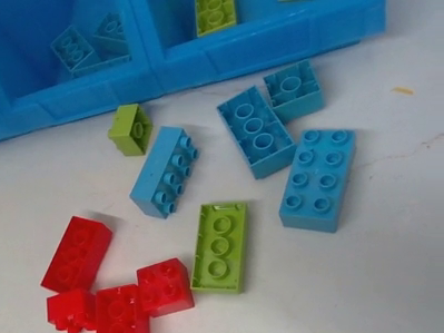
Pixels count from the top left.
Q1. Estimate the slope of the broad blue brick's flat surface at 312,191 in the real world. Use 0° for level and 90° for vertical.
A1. 1°

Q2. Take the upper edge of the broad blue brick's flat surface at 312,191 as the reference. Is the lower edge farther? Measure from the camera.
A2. no

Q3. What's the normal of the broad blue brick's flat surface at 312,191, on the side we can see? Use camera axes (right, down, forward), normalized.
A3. x=-0.27, y=-0.53, z=-0.80

